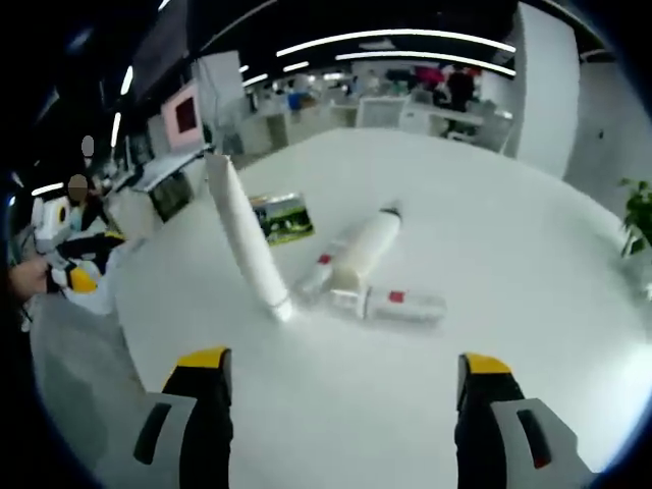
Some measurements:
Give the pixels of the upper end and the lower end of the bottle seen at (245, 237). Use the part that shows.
(213, 151) and (287, 320)
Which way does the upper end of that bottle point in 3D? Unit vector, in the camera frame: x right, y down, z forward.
(-0.13, -0.76, -0.64)
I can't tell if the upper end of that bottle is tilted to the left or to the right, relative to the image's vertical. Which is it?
left
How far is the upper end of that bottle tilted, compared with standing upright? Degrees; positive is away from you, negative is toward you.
1
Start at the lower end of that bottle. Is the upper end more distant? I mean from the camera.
no
